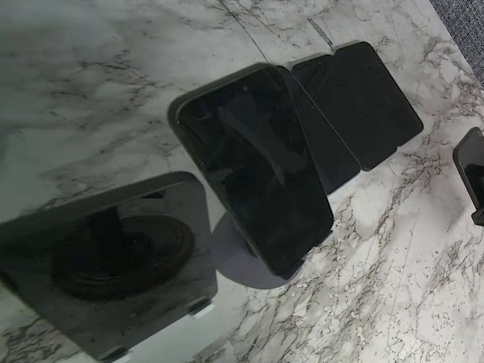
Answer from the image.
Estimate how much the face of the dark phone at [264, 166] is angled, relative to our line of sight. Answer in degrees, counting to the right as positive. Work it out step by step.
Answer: Normal (right, down, forward): (0.56, 0.28, -0.78)
Result: 38
